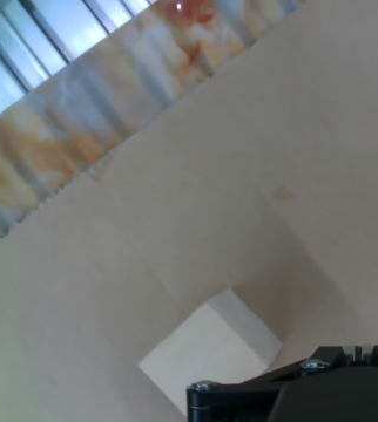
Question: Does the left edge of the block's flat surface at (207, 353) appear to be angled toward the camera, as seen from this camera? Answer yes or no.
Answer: no

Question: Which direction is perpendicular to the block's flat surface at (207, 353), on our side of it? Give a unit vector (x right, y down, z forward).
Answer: (-0.33, -0.01, -0.95)

